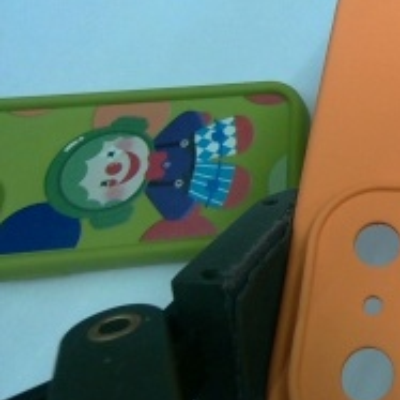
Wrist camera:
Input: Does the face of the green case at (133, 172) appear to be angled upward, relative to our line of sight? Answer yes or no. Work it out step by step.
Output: Normal (right, down, forward): (-0.38, -0.40, -0.83)
Result: Yes
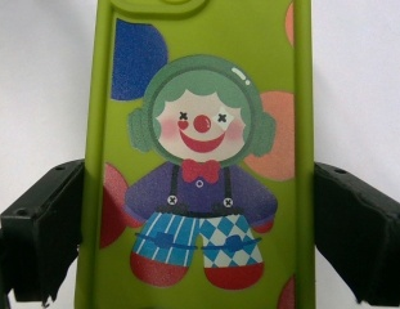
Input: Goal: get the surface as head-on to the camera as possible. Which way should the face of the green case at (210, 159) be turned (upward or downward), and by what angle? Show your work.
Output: Normal (right, down, forward): (0.09, -0.07, -0.99)
Result: Turn it 3° down
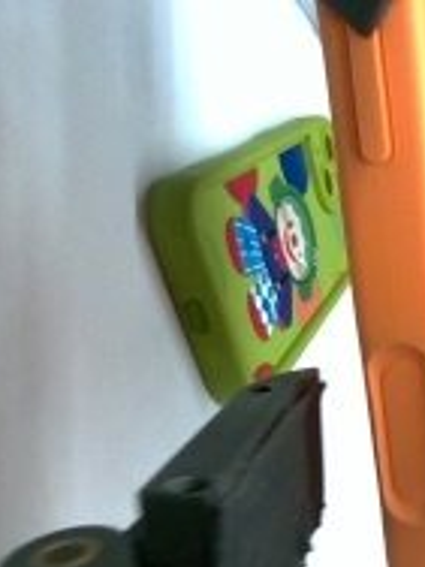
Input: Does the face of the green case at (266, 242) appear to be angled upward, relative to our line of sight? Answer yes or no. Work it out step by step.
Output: Normal (right, down, forward): (0.87, -0.12, -0.48)
Result: Yes
